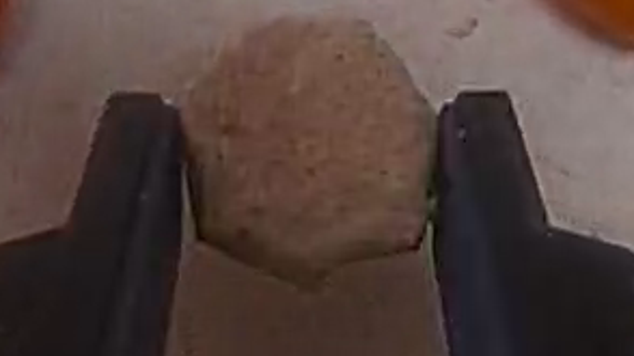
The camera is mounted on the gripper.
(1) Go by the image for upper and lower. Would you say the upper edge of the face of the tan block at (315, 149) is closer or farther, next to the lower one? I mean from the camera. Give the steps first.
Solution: Normal (right, down, forward): (0.03, -0.12, -0.99)
Result: Farther.
